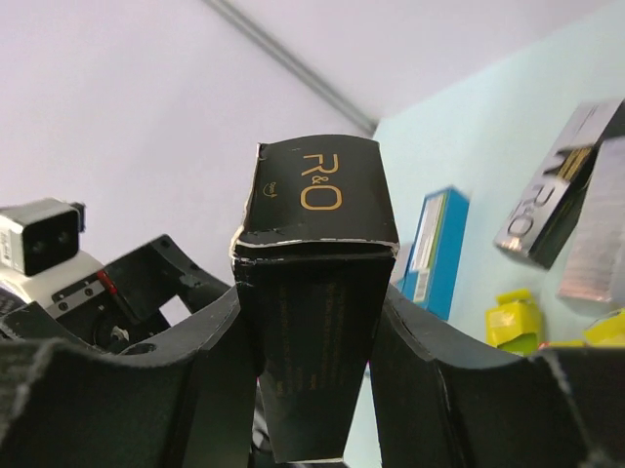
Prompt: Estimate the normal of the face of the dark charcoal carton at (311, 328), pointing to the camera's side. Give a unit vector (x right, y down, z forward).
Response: [0.05, 0.60, -0.80]

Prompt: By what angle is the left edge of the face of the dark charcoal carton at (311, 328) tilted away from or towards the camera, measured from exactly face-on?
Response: towards by 5 degrees

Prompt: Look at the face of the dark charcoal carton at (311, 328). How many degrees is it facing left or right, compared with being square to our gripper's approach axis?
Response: right by 4 degrees

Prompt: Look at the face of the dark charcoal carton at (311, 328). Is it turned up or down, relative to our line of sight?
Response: down

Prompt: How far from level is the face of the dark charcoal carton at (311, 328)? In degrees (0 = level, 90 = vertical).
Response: 87 degrees

